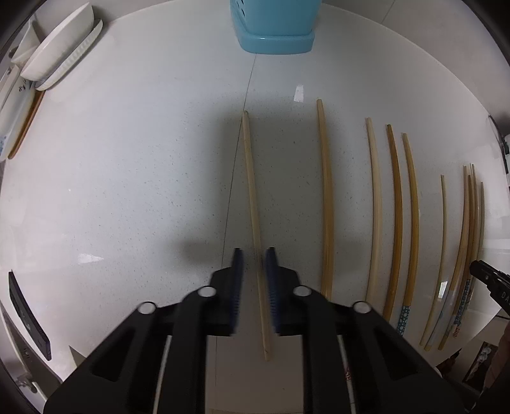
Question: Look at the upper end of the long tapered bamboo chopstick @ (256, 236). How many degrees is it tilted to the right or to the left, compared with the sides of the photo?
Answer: 6 deg left

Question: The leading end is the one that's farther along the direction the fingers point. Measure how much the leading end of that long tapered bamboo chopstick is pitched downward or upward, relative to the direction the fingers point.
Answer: 69 deg up

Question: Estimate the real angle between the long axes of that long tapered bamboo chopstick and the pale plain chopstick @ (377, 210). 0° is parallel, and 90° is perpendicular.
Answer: 10 deg

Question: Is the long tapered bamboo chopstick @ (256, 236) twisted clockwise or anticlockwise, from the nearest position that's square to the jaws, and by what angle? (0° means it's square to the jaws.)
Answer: 6 deg anticlockwise

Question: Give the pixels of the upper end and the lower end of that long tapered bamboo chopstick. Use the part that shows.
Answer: (244, 110) and (268, 360)

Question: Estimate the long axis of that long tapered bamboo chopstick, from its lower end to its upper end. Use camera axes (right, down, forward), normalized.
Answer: [-0.10, -0.99, 0.11]

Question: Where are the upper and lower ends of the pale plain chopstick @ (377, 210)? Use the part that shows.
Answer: (368, 117) and (368, 302)

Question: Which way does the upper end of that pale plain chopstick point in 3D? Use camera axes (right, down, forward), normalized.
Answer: [0.07, -0.99, 0.11]

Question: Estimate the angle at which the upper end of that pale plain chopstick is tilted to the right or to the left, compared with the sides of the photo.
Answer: 0 deg

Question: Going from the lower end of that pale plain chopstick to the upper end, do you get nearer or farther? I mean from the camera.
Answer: farther

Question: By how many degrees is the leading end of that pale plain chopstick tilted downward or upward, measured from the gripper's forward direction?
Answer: 69 deg up

